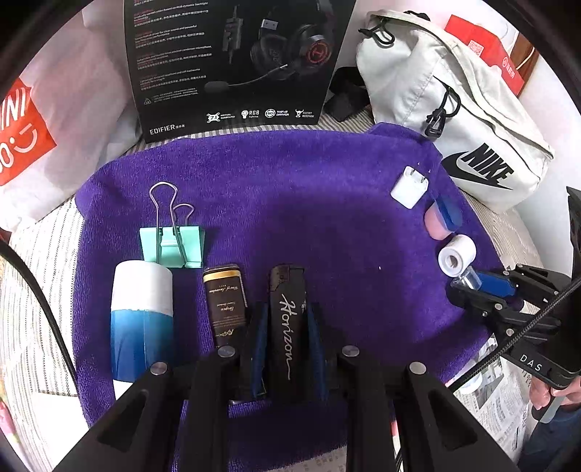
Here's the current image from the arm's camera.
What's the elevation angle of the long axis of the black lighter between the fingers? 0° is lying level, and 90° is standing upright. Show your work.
Ends: upper (287, 264); lower (286, 401)
Axis, lower to upper (right, down, forward): [0.00, -0.85, 0.52]
Up: [0.17, -0.53, -0.83]
Result: 1°
